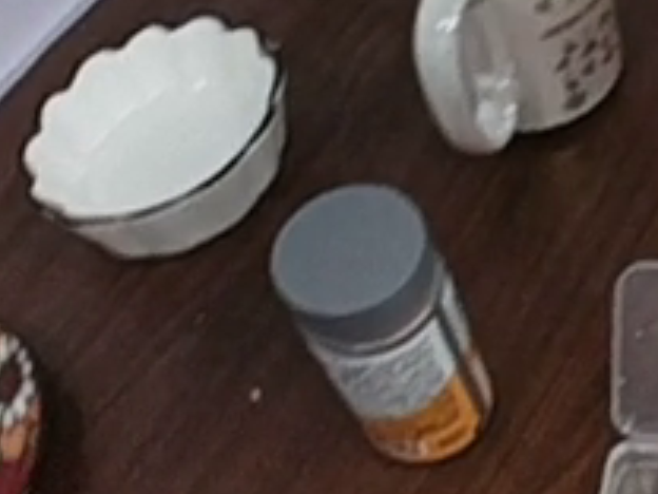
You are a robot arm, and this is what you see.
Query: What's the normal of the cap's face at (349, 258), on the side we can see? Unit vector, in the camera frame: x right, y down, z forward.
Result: (-0.30, -0.59, -0.74)
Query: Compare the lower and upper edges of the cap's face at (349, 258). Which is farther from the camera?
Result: upper
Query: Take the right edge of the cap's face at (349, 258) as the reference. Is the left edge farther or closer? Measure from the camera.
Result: farther
